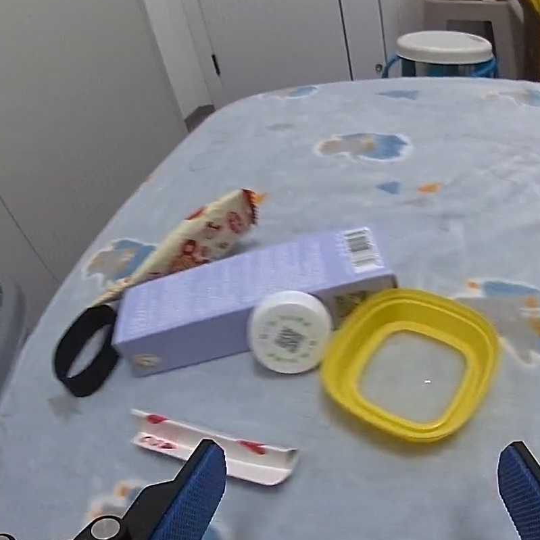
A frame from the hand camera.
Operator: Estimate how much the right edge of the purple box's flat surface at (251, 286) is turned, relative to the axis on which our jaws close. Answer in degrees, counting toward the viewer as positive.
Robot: 7
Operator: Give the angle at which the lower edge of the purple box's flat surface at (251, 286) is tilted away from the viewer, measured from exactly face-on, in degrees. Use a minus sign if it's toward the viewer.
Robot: -46
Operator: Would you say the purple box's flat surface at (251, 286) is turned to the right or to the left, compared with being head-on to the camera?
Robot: To the left
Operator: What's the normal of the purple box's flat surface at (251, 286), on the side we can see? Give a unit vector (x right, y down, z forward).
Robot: x=-0.27, y=-0.71, z=-0.65
